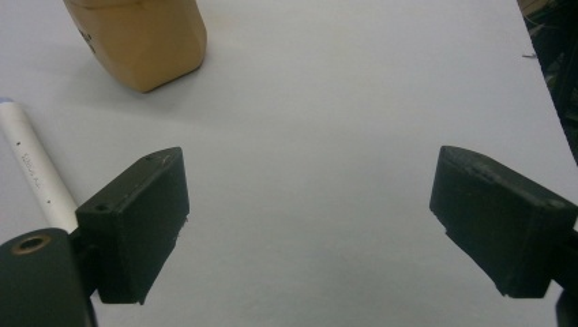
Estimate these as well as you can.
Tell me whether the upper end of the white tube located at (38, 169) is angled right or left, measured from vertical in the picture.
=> Left.
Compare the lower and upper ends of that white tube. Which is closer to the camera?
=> Lower.
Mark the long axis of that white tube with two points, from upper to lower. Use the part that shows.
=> (5, 98) and (67, 233)
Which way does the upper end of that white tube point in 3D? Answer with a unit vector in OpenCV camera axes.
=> x=-0.65, y=-0.63, z=0.42
